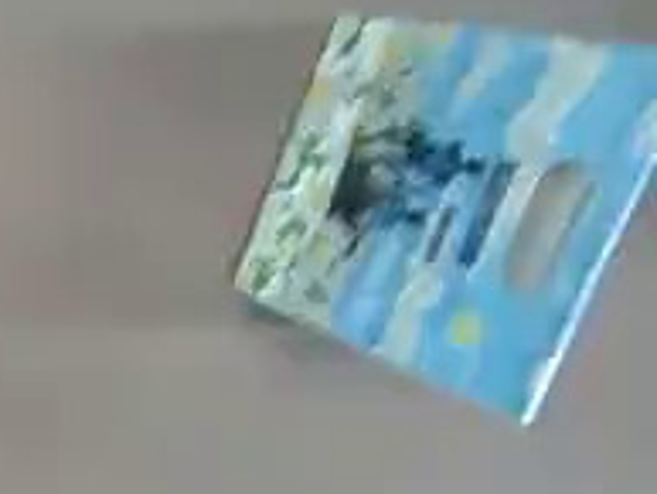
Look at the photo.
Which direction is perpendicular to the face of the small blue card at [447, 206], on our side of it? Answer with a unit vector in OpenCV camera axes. [-0.74, -0.22, -0.64]
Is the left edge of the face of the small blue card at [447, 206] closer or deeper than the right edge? Deeper
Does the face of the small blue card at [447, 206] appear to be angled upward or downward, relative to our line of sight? Upward
